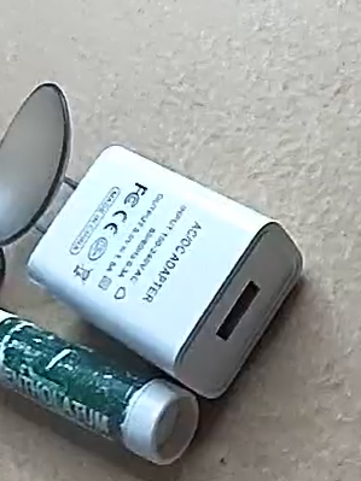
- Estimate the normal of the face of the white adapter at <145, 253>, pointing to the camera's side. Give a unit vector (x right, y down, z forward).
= x=-0.43, y=-0.42, z=-0.80
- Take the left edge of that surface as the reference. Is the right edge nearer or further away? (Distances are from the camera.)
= Nearer
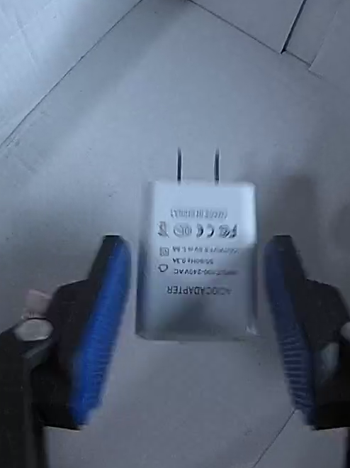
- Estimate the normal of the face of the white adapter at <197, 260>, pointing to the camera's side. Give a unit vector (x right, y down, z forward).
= x=-0.01, y=-0.11, z=-0.99
